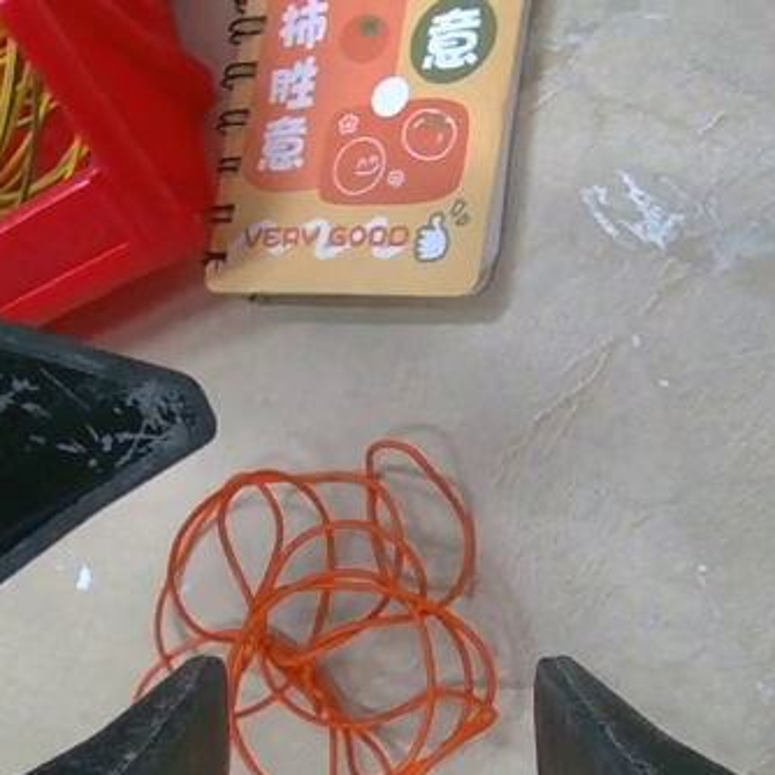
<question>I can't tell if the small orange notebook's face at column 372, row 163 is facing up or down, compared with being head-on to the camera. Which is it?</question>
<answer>up</answer>
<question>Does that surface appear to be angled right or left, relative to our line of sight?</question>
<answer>left</answer>
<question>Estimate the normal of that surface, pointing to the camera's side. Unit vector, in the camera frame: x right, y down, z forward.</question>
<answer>x=-0.44, y=-0.22, z=-0.87</answer>
